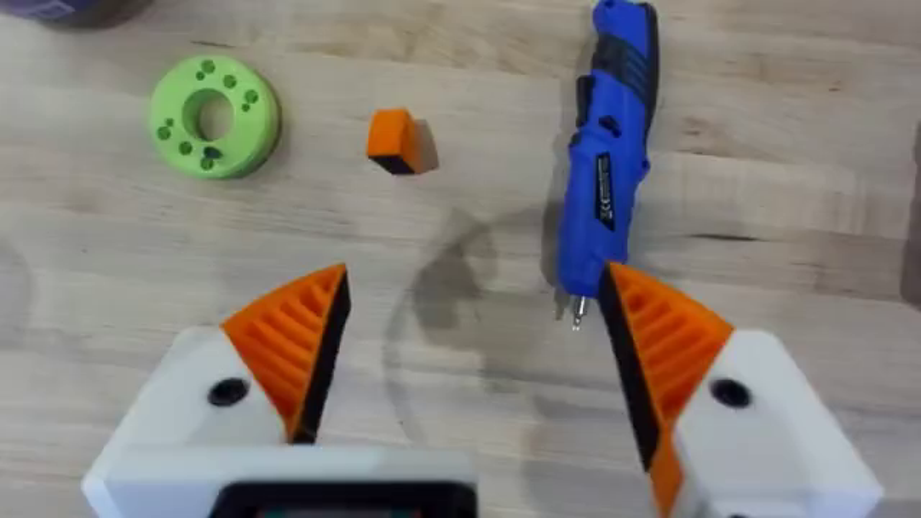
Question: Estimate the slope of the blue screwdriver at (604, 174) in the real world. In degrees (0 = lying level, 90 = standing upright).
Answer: 3°.

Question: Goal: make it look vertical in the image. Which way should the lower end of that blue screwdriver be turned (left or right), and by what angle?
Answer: Turn it right by 11°.

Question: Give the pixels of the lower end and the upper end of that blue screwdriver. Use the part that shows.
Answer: (575, 328) and (636, 1)

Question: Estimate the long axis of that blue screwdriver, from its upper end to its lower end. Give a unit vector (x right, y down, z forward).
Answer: [-0.19, 0.98, -0.01]

